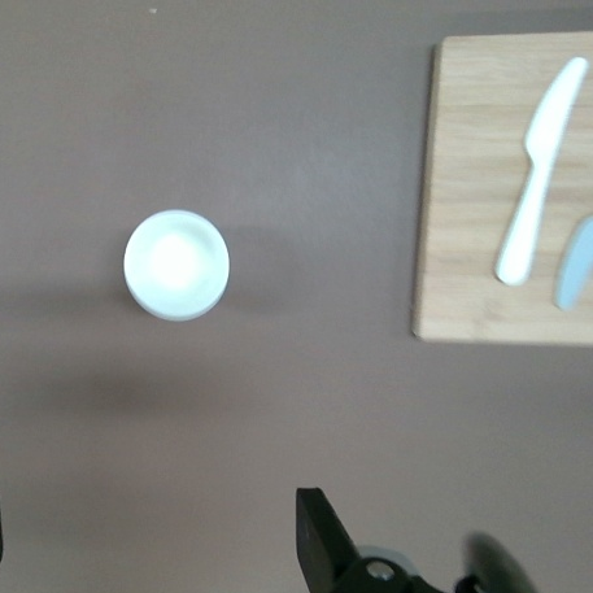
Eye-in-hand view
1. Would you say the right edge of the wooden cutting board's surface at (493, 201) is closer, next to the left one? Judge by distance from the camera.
no
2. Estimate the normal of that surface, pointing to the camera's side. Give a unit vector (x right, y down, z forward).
x=0.11, y=0.12, z=-0.99
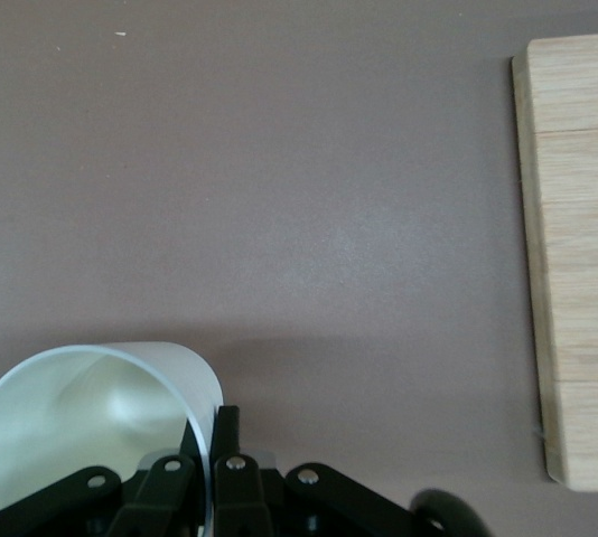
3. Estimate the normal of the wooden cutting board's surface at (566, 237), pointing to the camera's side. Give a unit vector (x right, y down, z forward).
x=0.05, y=-0.07, z=-1.00
